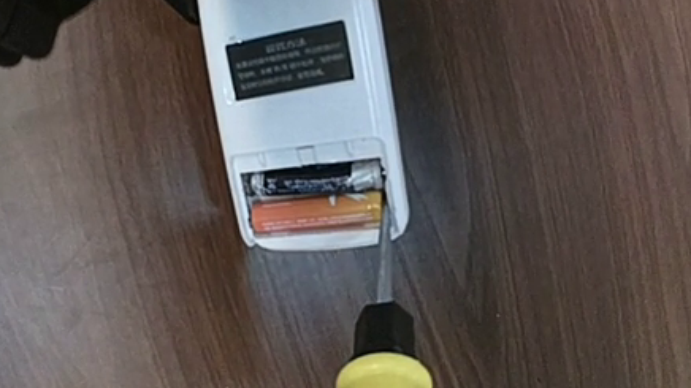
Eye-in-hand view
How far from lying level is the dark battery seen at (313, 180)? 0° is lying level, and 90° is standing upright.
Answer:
26 degrees.
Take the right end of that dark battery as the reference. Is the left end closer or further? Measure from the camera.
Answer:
Further.
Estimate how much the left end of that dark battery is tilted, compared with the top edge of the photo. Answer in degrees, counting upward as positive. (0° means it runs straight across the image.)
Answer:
-5
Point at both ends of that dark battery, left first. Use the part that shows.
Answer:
(244, 185) and (382, 174)
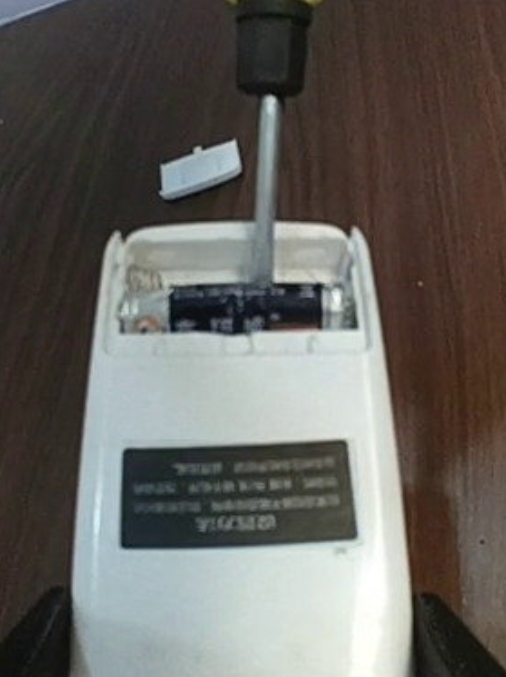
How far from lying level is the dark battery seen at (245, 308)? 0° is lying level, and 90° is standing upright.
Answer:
16 degrees.
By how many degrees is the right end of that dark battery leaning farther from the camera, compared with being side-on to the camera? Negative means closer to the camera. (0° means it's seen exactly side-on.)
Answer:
0
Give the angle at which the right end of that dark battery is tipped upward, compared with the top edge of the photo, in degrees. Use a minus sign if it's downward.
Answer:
3
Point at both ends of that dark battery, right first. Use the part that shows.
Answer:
(322, 304) and (169, 311)
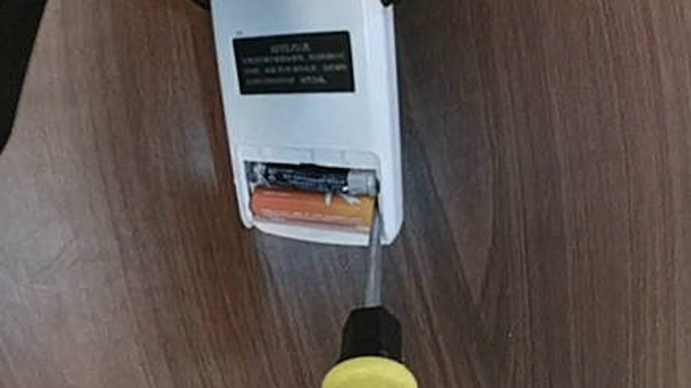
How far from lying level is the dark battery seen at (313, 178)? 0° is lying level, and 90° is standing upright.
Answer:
35 degrees.
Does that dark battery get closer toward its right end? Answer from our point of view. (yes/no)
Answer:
Yes.
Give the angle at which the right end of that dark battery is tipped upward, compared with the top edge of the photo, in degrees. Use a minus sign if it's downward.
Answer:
-6
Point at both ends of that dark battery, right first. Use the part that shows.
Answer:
(378, 185) and (248, 172)
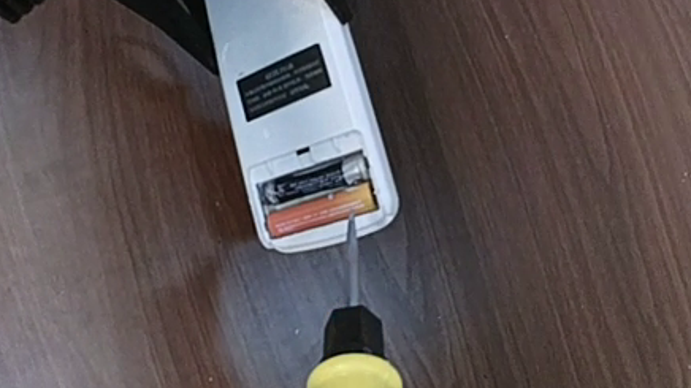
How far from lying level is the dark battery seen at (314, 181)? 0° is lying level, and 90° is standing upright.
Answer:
36 degrees.
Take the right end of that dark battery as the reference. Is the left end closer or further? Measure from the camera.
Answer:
Further.
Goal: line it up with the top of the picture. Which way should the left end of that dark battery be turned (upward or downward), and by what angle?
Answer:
Turn it 16 degrees up.
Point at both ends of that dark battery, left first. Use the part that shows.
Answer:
(262, 196) and (367, 165)
